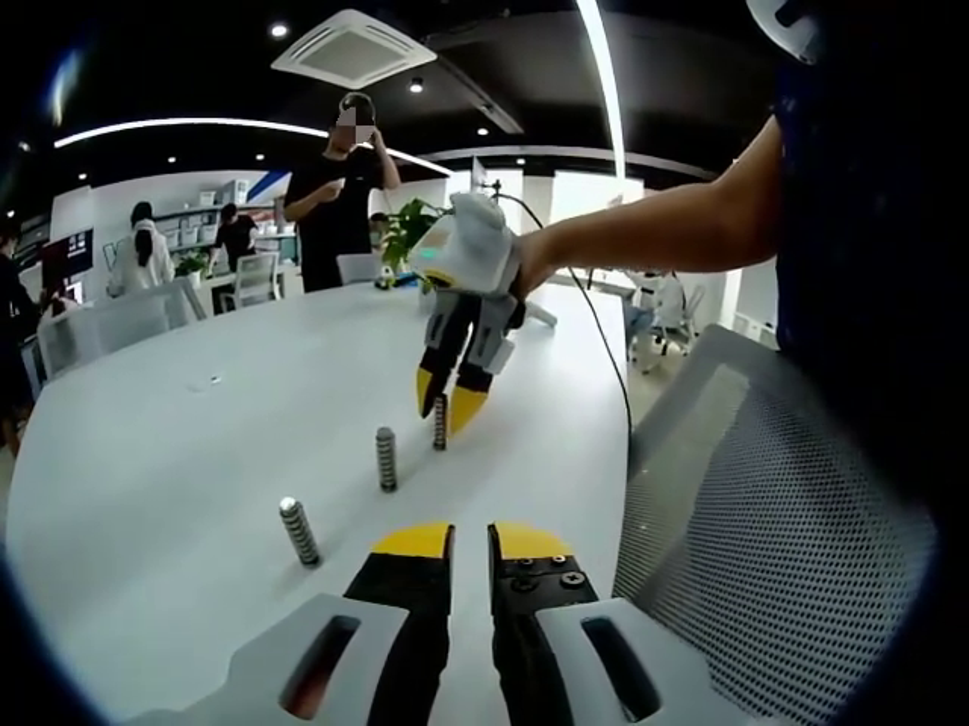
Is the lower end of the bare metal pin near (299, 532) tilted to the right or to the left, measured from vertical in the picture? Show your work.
Ends: lower (314, 566); upper (286, 497)
Result: right

